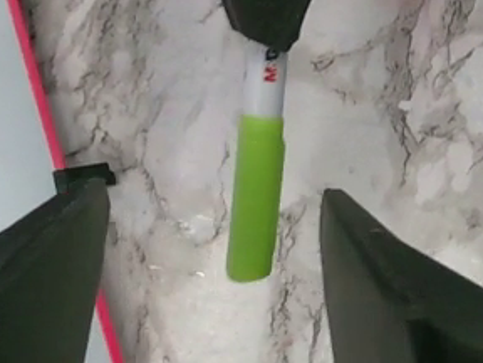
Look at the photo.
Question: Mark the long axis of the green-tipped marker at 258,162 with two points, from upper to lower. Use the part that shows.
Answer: 269,44 and 247,282

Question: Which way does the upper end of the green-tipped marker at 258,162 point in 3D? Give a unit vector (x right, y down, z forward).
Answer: [0.09, -0.96, -0.27]

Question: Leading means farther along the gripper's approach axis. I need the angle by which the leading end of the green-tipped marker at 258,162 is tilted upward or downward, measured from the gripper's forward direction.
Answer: 50 degrees upward

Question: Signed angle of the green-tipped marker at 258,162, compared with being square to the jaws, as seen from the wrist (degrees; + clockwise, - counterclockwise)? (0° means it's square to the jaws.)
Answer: 7

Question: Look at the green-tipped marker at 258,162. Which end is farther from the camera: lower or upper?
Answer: the lower end

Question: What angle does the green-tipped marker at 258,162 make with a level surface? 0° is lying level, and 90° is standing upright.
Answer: 17 degrees

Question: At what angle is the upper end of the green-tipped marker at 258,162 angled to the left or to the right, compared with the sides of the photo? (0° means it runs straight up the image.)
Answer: 5 degrees to the right

